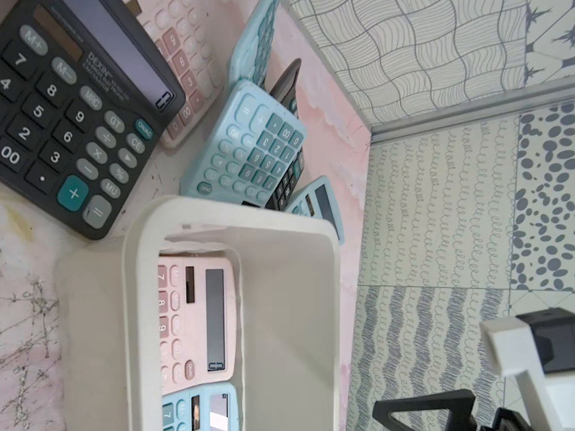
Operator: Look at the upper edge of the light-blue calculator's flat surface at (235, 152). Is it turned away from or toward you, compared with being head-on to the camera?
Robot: toward
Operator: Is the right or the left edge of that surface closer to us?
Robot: left
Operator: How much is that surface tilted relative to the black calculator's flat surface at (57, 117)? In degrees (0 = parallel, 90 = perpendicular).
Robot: 33°
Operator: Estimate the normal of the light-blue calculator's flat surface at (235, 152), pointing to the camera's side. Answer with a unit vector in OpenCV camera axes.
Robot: [0.63, 0.57, -0.53]
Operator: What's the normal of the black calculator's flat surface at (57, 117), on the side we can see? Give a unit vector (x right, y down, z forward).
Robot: [0.82, 0.03, -0.57]
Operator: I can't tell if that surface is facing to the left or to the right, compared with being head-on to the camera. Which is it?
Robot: right
